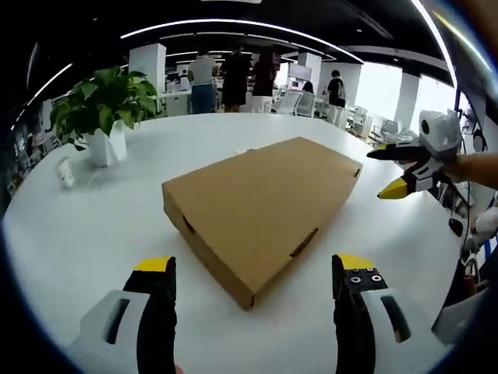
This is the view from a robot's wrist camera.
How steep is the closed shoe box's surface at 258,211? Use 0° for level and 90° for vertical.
0°
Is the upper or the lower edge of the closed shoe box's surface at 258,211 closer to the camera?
the lower edge
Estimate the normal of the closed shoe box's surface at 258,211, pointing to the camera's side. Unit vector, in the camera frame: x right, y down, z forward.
[0.06, -0.80, -0.60]
